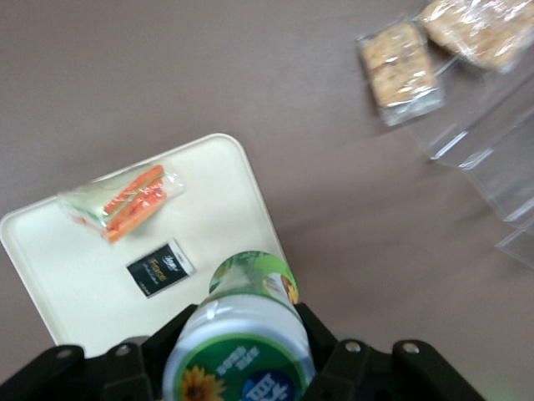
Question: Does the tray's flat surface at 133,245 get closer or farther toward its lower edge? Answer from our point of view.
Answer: farther

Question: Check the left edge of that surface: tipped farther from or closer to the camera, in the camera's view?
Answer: farther

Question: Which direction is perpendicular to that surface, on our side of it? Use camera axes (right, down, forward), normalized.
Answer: [-0.08, 0.18, -0.98]

